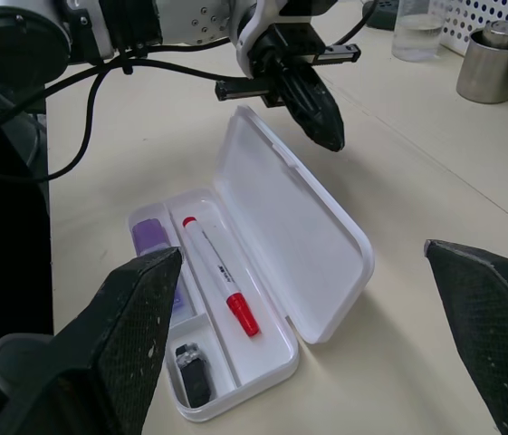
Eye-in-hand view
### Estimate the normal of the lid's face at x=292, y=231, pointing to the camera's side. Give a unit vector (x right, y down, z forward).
[-0.88, 0.10, -0.46]

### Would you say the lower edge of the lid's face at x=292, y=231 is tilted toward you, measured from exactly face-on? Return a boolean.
False

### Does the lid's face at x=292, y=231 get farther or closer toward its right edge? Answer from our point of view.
Closer

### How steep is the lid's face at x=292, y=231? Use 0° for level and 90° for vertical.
70°

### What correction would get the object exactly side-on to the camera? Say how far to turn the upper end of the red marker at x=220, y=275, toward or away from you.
Turn it toward me by 40°

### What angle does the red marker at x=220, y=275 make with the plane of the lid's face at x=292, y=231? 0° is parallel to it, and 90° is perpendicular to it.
2°

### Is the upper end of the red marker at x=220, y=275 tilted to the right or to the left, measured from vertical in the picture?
To the left

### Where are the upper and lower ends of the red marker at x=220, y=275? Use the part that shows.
x=186, y=218 and x=255, y=334

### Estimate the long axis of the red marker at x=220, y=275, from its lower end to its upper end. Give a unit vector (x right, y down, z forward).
[-0.46, -0.57, 0.68]

